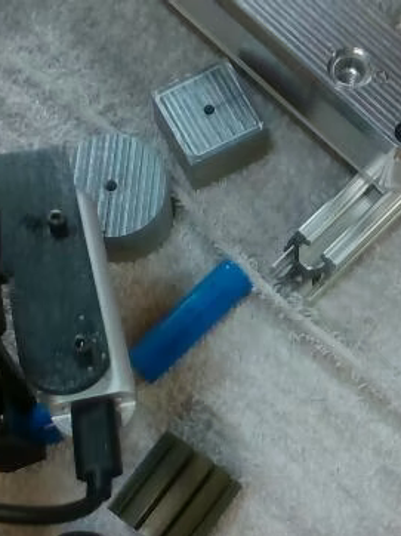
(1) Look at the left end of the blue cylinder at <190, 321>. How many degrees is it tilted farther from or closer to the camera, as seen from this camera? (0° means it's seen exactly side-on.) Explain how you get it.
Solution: Ends: left <136, 370>; right <244, 272>
Axis, right to left (right, down, forward): (-0.73, 0.65, -0.22)
Result: 10 deg closer
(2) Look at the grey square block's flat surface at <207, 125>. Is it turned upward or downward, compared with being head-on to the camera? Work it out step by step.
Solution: Normal (right, down, forward): (-0.05, -0.37, -0.93)
Result: up
